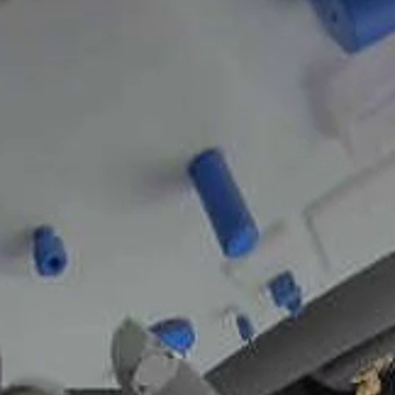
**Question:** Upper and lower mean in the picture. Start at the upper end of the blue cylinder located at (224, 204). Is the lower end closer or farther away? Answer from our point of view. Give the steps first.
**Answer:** Ends: lower (245, 254); upper (201, 154)
Axis, upper to lower (right, down, forward): (0.36, 0.72, -0.59)
Result: closer

